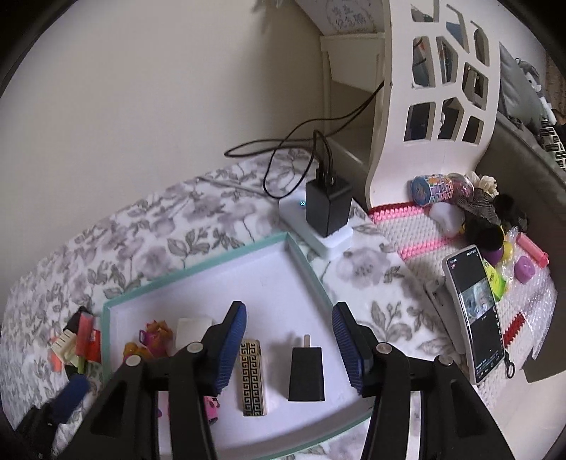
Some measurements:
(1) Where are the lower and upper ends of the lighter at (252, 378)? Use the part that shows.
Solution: (256, 416) and (250, 339)
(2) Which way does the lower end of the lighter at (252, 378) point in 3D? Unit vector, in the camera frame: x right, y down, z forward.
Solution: [0.10, 0.73, -0.68]
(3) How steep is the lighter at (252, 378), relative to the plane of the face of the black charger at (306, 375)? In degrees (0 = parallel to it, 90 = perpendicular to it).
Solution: 4 degrees
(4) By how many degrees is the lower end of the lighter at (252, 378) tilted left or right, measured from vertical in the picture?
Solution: 5 degrees right
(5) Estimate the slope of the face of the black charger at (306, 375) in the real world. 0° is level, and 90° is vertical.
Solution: 3 degrees
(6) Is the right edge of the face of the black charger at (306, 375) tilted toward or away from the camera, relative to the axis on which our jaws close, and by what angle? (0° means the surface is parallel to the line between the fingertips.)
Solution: 4 degrees toward the camera
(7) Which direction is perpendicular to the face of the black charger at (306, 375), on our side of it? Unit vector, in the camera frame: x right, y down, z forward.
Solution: [-0.08, -0.72, -0.69]
